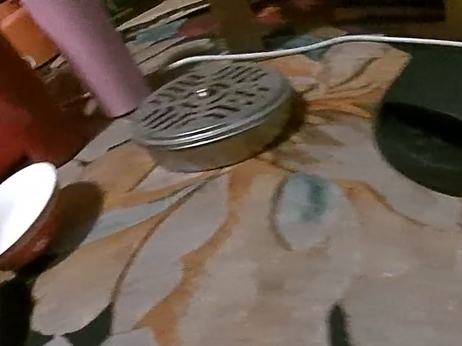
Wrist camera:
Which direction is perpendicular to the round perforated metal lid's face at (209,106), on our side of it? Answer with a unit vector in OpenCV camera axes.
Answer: [-0.28, -0.75, -0.60]
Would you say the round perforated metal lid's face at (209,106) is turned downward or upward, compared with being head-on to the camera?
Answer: Upward
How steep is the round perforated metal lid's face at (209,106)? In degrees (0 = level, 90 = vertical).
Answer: 1 deg
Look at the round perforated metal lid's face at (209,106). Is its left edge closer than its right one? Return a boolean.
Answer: False
